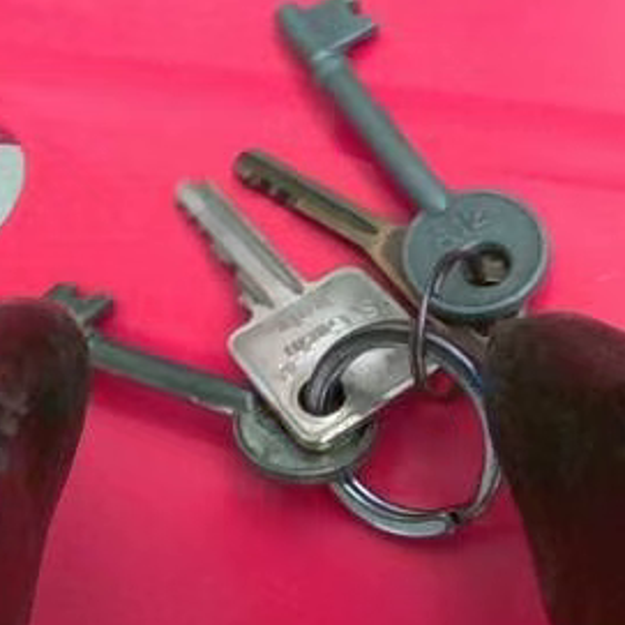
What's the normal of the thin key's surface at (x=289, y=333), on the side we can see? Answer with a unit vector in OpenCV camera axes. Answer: x=-0.14, y=-0.58, z=-0.80
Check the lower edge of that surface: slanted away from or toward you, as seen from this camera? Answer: Toward me
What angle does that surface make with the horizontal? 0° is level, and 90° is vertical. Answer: 12°
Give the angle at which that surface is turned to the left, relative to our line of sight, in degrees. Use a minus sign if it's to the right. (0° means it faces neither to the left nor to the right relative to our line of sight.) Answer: 11
